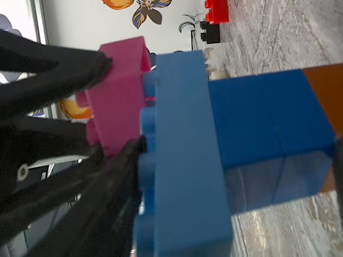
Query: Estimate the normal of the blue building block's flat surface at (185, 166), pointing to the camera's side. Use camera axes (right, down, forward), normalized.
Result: x=-0.08, y=-0.59, z=-0.80
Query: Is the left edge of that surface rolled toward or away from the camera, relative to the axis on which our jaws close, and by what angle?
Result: Toward the camera by 4°
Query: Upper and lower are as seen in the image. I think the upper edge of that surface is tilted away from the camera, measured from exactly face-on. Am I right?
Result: Yes
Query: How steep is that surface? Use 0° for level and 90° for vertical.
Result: 89°
